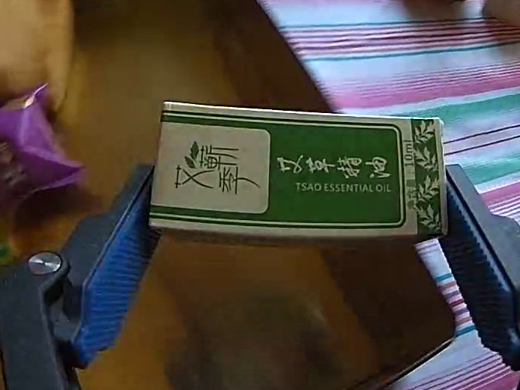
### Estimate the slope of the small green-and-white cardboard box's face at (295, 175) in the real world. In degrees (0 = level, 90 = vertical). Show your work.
Normal (right, down, forward): x=0.02, y=-0.16, z=-0.99
Up: x=0.07, y=-0.41, z=-0.91
Result: 15 deg

